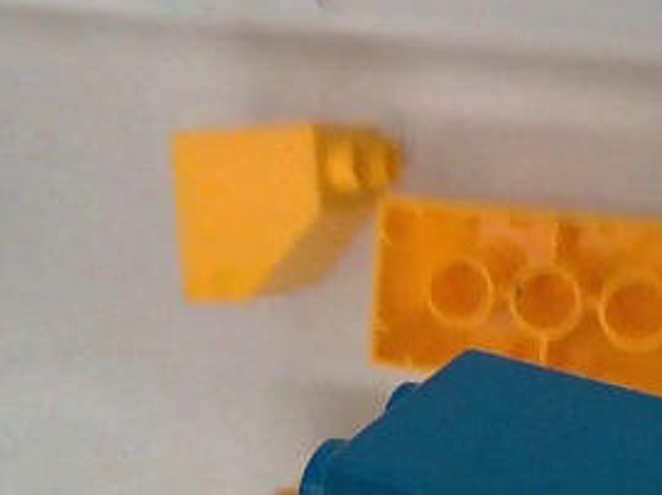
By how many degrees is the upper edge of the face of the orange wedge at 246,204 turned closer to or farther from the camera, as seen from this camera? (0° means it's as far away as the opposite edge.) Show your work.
Normal (right, down, forward): [-0.41, 0.10, -0.91]
Result: 4 degrees closer to the camera

